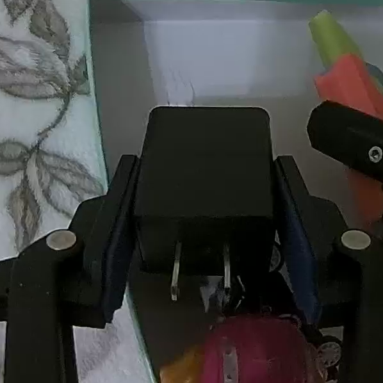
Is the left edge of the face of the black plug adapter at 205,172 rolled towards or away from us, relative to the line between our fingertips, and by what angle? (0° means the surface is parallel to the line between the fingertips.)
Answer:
towards us by 1 degree
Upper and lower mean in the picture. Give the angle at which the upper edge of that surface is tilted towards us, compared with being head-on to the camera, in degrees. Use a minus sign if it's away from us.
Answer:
-33
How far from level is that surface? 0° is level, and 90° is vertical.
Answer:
24 degrees
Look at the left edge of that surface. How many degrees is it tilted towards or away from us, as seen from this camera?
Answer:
towards us by 2 degrees
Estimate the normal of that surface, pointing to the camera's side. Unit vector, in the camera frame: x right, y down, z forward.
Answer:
x=0.01, y=-0.50, z=-0.87
